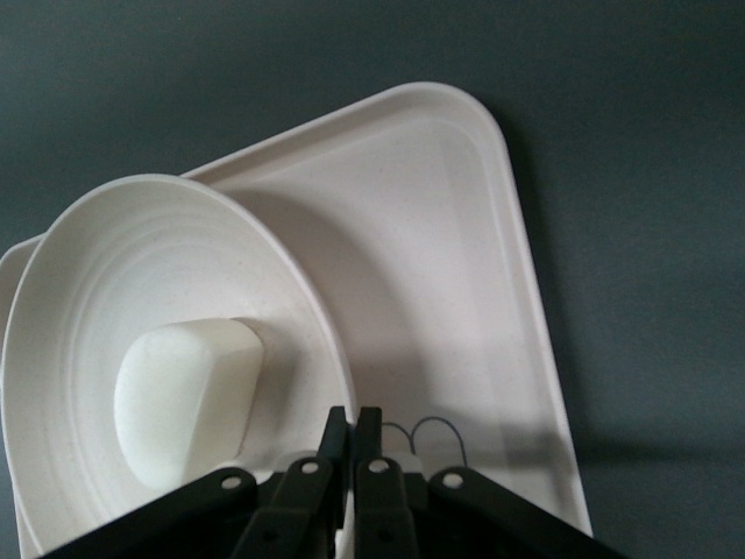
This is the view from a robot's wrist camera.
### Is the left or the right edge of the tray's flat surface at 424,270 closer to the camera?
the right edge

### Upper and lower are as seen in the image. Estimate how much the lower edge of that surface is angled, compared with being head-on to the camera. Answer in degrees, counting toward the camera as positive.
2

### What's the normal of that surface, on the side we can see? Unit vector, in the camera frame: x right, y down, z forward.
[-0.41, -0.01, -0.91]

